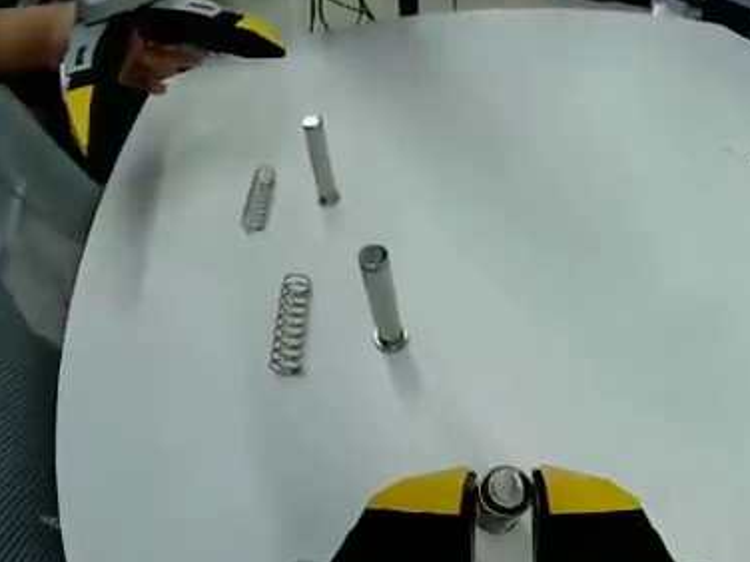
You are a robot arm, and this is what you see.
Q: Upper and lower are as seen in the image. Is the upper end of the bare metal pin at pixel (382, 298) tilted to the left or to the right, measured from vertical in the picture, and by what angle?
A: Left by 13°.
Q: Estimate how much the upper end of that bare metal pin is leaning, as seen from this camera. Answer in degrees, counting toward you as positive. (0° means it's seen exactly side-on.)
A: 52
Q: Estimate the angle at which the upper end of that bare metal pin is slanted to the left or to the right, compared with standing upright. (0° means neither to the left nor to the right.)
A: Left by 1°.
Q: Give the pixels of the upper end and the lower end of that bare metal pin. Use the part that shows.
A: (370, 245) and (394, 351)
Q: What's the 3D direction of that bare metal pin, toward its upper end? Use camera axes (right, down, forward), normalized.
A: [-0.15, -0.65, -0.74]
